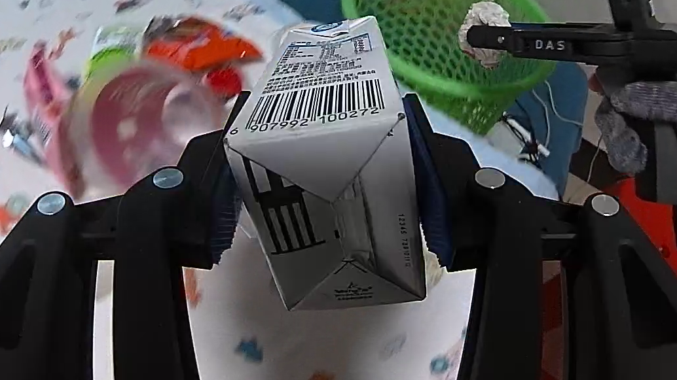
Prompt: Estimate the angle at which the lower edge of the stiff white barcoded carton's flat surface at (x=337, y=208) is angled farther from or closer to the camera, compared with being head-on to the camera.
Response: farther from the camera by 32°

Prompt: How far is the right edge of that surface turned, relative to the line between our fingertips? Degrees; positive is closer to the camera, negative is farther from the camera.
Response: 6

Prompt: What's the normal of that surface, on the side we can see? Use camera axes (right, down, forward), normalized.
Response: [-0.05, 0.49, -0.87]

